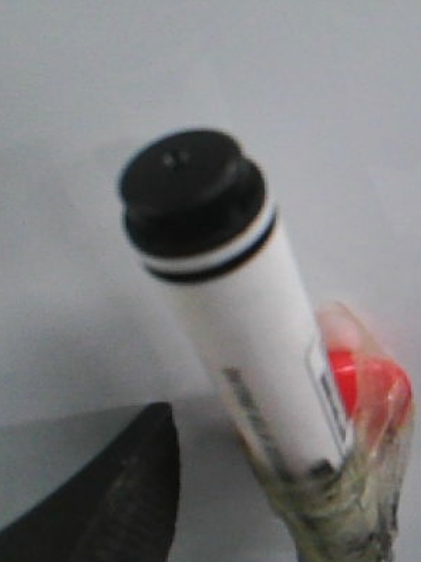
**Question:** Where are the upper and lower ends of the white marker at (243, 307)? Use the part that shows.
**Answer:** (166, 137) and (320, 480)

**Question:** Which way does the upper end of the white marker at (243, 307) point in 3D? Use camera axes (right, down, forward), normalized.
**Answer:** [-0.33, -0.69, -0.65]

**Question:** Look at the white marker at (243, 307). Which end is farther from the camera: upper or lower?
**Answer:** lower

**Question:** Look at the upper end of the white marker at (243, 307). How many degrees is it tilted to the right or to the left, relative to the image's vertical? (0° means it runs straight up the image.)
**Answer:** left by 24 degrees

